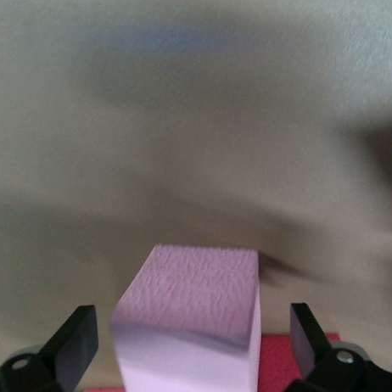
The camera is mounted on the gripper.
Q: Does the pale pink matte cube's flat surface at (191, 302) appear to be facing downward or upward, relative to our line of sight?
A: up
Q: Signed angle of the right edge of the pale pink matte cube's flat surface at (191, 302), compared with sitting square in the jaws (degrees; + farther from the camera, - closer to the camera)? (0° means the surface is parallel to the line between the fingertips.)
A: -2
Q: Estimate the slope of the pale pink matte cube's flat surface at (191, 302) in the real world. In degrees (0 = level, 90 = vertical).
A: 89 deg
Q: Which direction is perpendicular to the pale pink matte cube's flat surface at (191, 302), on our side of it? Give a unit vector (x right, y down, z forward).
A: [-0.07, -0.92, -0.38]
